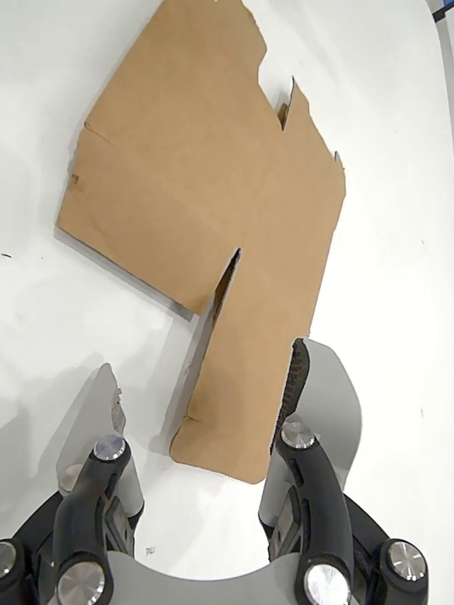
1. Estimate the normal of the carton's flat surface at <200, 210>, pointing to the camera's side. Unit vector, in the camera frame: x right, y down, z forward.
(0.63, -0.11, -0.77)
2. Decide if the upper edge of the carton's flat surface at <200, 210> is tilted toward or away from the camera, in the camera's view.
Away from the camera
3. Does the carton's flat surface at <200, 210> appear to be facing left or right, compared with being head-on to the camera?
Right
